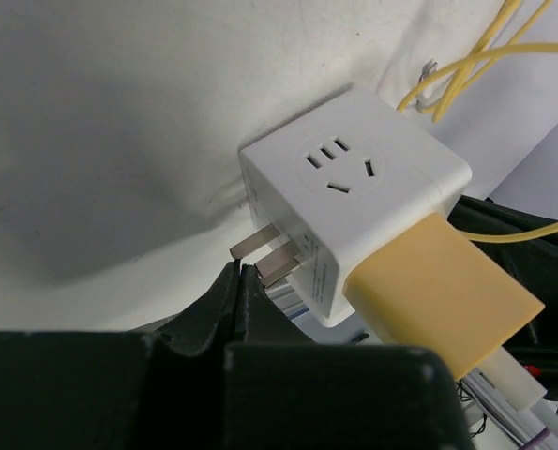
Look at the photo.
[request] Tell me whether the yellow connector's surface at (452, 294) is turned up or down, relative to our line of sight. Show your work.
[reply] Normal (right, down, forward): [-0.05, -0.52, -0.85]
Result: up
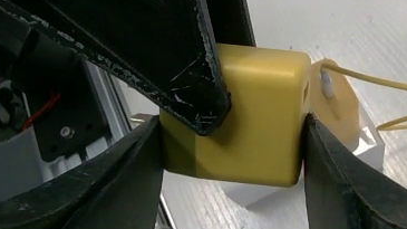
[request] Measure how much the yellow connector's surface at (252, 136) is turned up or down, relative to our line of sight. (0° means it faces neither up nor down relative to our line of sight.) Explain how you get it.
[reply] Normal (right, down, forward): [-0.23, 0.39, -0.89]
Result: down by 26°
